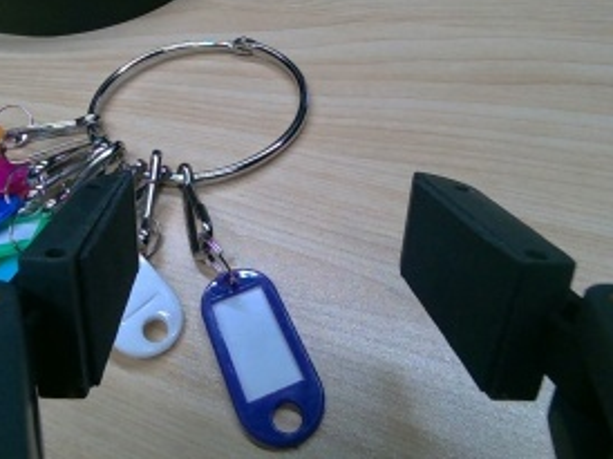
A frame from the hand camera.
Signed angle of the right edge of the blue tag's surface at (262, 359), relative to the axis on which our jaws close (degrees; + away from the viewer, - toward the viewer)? -8
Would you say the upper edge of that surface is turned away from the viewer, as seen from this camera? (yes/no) Yes
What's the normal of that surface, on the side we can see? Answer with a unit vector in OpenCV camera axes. x=-0.01, y=-0.58, z=-0.82
